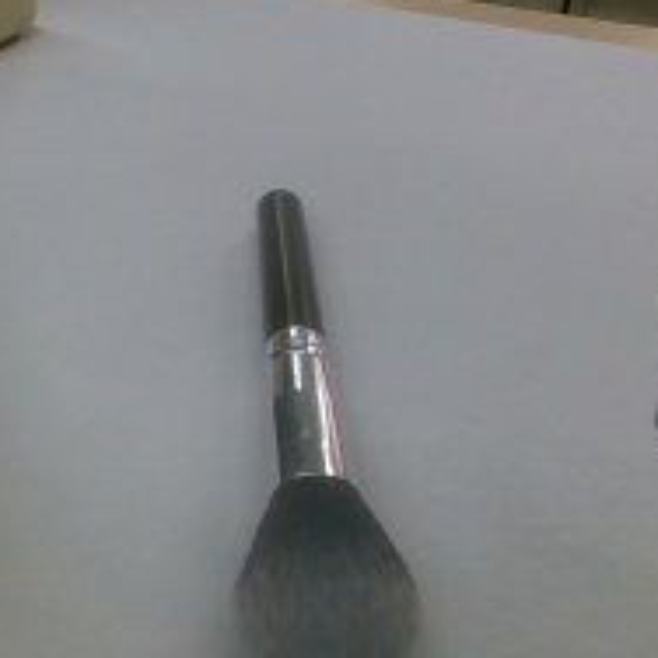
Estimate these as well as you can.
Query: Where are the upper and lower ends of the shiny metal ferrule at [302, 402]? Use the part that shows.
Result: [292, 326] and [313, 480]
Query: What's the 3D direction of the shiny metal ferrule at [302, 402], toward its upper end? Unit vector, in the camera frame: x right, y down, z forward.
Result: x=-0.13, y=-0.68, z=0.72
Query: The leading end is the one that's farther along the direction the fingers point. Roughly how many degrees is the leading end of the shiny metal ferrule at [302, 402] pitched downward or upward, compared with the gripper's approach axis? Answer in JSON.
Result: {"direction": "up", "degrees": 18}
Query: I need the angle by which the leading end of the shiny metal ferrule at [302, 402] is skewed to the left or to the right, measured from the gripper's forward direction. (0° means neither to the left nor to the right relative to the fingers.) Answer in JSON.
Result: {"direction": "left", "degrees": 1}
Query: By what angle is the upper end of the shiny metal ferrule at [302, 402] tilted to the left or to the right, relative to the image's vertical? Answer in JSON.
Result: {"direction": "left", "degrees": 8}
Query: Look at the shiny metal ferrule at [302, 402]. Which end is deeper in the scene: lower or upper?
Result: upper
